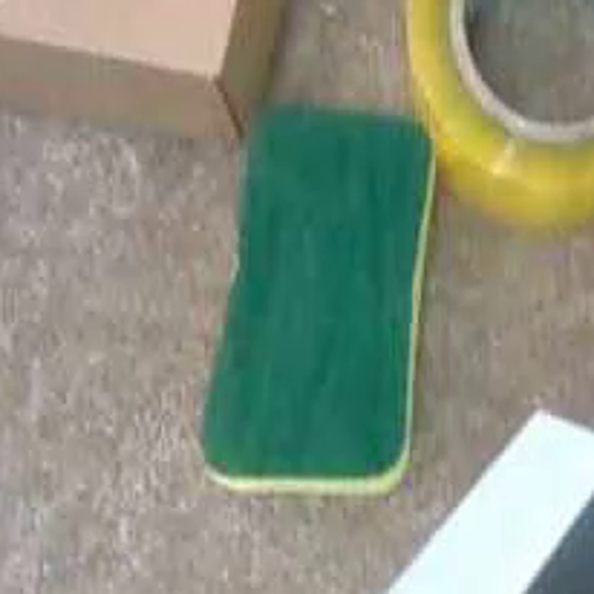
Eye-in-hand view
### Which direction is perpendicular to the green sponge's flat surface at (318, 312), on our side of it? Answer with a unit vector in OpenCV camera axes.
[-0.09, -0.23, -0.97]

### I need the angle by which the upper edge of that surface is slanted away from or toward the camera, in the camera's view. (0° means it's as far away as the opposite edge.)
away by 12 degrees

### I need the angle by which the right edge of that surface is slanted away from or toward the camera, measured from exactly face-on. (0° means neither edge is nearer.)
toward by 4 degrees

